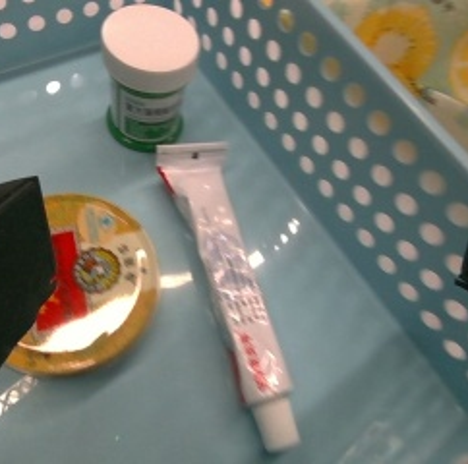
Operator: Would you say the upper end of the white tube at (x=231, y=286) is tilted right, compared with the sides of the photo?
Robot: nope
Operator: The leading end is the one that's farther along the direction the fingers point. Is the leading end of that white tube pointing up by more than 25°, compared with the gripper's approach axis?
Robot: yep
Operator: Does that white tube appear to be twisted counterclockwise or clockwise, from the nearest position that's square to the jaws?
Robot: counterclockwise
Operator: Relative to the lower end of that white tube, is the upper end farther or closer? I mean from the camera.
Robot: farther
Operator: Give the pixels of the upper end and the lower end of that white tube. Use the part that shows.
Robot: (x=179, y=139) and (x=289, y=447)
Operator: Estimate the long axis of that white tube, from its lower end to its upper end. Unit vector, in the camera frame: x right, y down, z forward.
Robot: (-0.32, -0.86, 0.40)
